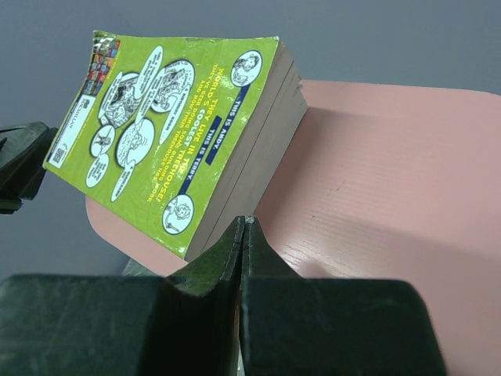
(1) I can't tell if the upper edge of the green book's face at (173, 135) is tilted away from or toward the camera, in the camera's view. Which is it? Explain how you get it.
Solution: Normal (right, down, forward): [-0.52, -0.28, -0.81]
Result: away
